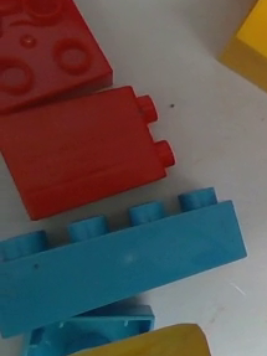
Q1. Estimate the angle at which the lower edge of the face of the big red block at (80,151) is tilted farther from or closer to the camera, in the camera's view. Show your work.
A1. Normal (right, down, forward): [0.05, -0.04, -1.00]
Result: closer by 5 degrees

